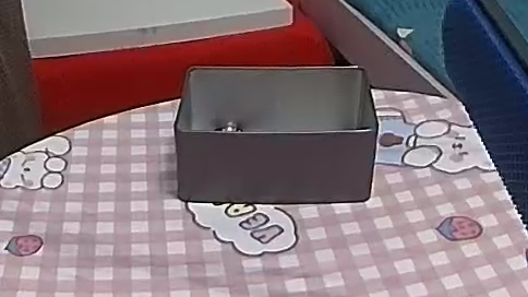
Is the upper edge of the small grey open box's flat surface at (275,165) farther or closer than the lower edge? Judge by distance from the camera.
closer
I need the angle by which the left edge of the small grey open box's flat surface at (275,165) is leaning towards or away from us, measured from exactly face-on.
0°
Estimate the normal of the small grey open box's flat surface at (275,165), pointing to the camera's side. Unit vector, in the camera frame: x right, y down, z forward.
[-0.02, 0.60, -0.80]
